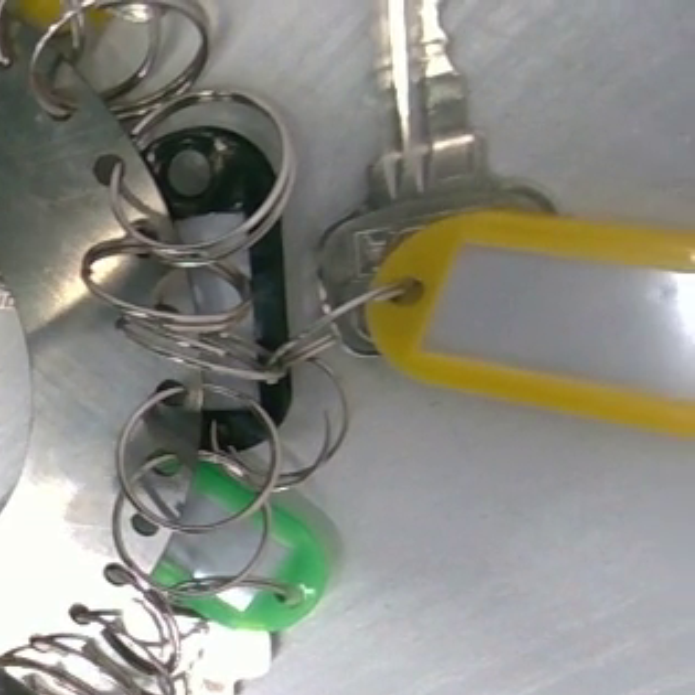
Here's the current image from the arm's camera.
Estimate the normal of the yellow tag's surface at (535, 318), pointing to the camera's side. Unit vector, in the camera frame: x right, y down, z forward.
[-0.09, 0.27, -0.96]
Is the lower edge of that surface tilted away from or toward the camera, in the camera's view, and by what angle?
15° away from the camera
